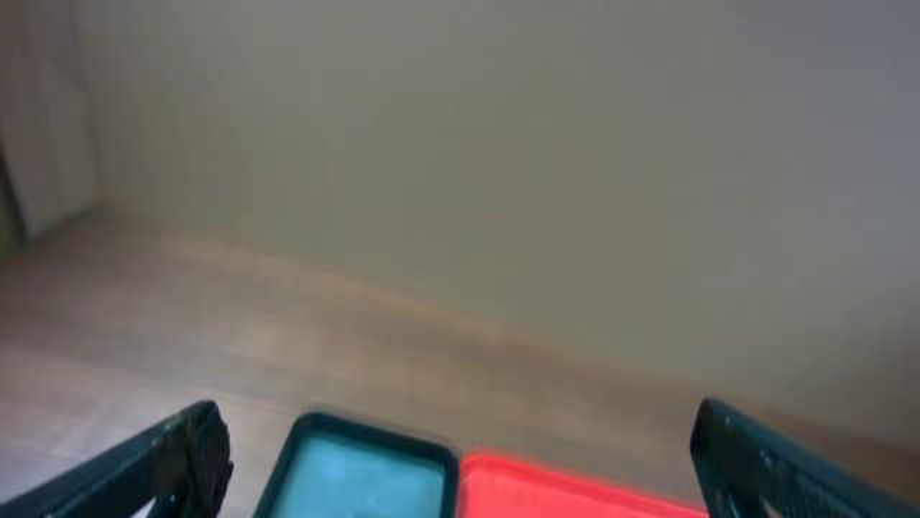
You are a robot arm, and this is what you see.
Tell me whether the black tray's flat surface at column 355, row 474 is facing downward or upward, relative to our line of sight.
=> Up.
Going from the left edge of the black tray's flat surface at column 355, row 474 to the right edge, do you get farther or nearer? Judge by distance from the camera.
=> Farther.
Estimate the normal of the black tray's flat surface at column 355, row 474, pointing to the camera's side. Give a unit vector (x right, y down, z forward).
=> [0.28, -0.76, -0.58]
